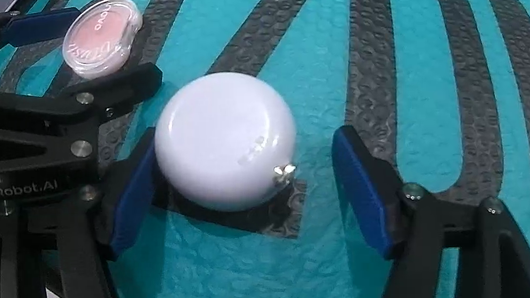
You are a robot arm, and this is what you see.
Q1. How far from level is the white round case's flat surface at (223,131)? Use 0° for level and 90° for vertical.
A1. 2 degrees

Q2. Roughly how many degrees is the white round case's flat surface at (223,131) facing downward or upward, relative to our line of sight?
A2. Up by 19 degrees

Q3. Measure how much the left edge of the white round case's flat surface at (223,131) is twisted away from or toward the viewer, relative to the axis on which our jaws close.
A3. Away by 6 degrees

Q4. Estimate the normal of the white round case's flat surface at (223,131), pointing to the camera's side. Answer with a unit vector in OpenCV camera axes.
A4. [-0.05, -0.26, -0.96]

